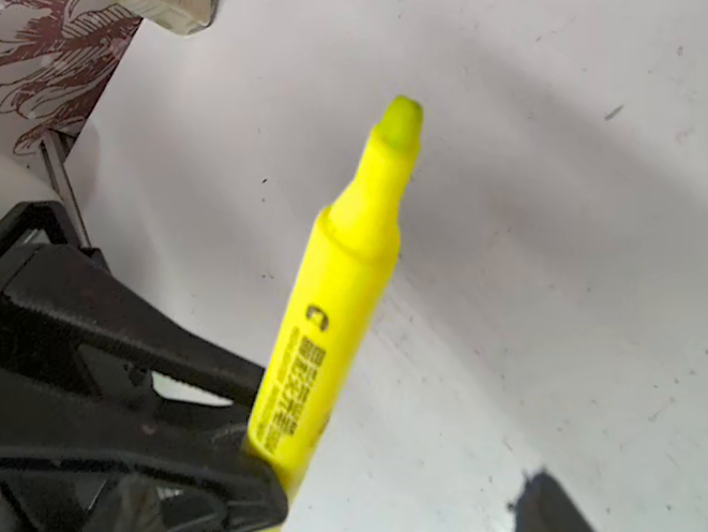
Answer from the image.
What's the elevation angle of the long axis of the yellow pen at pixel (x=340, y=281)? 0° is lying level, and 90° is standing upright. 24°.
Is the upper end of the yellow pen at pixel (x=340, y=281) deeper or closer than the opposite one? Closer.
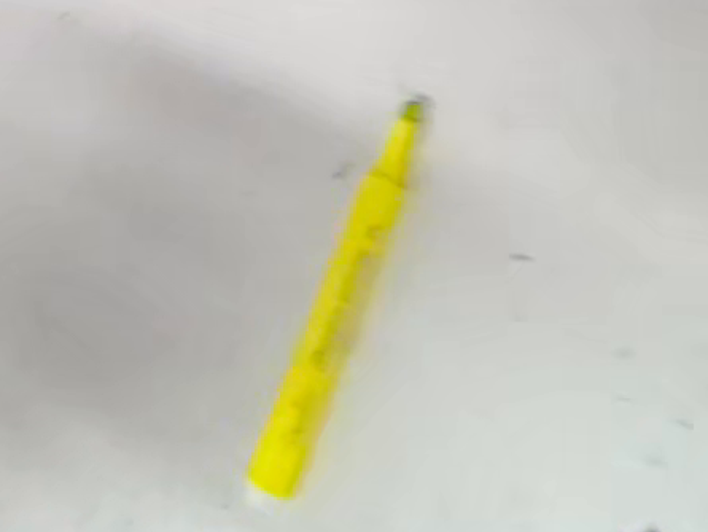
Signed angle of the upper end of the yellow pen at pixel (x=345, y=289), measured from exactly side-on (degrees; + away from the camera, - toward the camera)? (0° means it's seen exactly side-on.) 1
